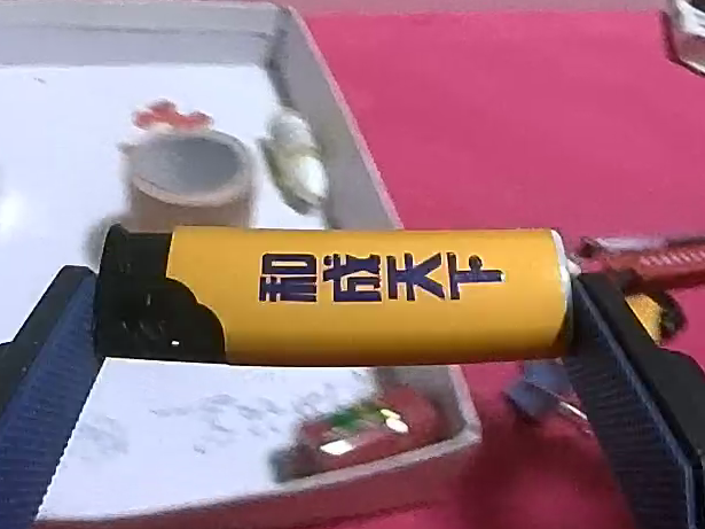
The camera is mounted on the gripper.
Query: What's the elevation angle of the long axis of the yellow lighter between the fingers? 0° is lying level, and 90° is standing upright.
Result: 7 degrees
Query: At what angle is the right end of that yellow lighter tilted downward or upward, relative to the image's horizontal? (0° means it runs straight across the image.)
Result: 0 degrees
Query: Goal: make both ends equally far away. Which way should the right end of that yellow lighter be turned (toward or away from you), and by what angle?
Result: Turn it 2 degrees toward me
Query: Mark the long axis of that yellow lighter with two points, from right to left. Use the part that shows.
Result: x=570, y=291 and x=95, y=293
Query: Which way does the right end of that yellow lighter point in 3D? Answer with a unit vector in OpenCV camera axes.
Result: (1.00, -0.01, 0.05)
